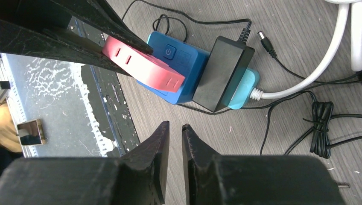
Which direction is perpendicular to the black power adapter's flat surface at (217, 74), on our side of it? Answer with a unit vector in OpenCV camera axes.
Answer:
(-0.52, 0.12, -0.84)
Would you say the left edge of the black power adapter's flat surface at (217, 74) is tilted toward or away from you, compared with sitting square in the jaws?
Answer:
Away
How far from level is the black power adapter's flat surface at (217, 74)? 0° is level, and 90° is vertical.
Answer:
2 degrees
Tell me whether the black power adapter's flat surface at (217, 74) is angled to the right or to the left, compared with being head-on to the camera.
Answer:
Left
